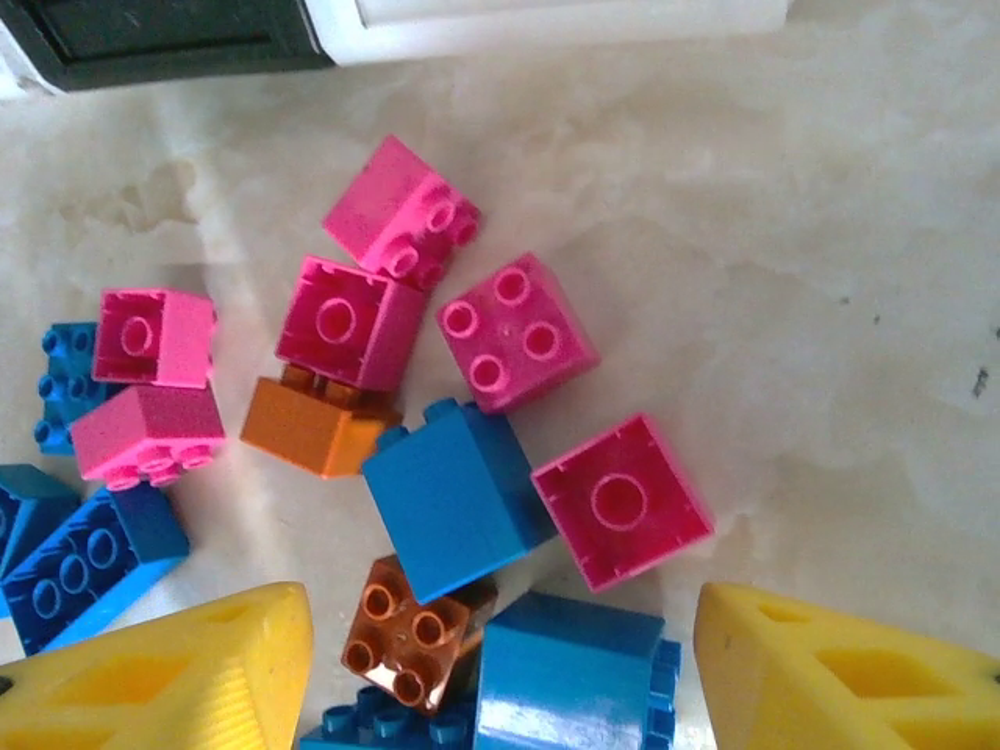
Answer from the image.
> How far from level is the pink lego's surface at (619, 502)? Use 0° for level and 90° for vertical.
6°
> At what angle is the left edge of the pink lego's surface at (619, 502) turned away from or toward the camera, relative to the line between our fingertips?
Away by 27°
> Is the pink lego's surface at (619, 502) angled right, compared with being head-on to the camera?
No
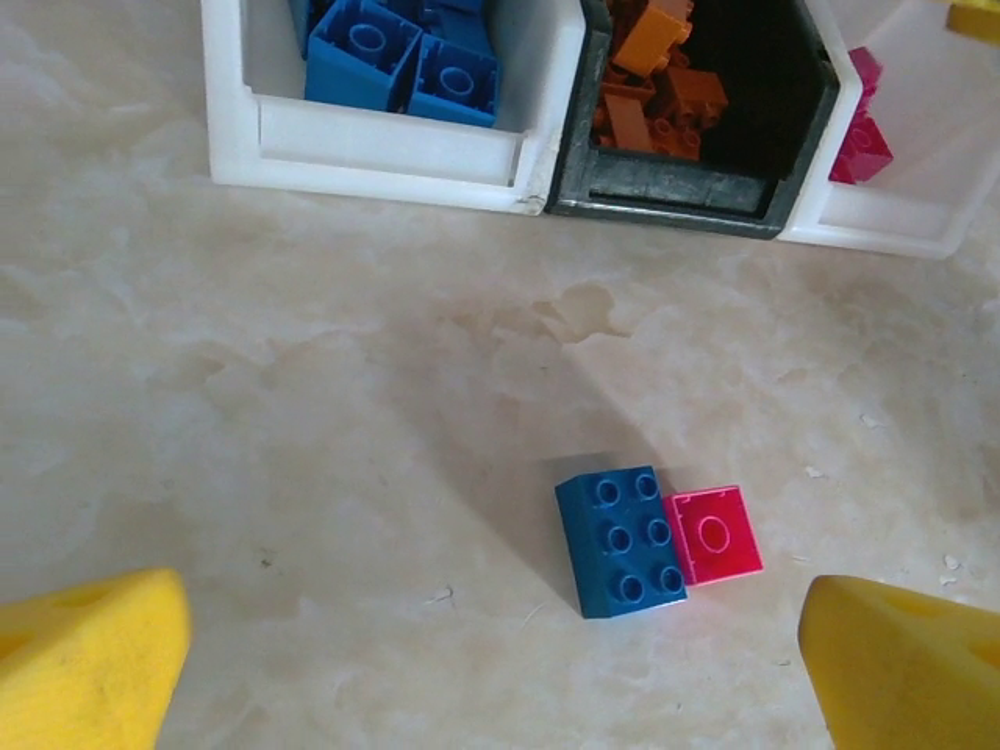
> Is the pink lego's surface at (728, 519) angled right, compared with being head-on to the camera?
Yes
